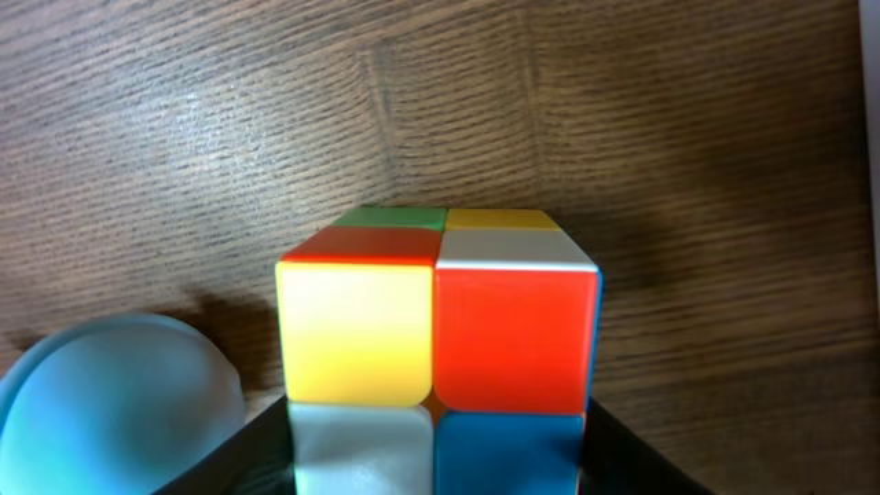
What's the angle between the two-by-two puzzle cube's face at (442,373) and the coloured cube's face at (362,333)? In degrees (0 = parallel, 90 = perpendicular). 0 degrees
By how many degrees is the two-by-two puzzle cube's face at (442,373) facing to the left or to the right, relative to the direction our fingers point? 2 degrees left
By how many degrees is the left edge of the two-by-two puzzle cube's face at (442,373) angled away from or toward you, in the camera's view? 2 degrees away
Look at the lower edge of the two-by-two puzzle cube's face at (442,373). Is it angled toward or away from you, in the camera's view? away
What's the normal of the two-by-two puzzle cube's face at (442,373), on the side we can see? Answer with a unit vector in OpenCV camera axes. [-0.03, 0.26, -0.97]
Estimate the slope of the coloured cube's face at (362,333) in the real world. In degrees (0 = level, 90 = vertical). 2 degrees
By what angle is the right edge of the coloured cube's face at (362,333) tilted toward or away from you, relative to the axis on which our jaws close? 2 degrees toward
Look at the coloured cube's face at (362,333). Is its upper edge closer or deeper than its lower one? closer
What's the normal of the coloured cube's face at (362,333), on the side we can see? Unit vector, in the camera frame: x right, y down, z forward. [-0.03, 0.25, -0.97]
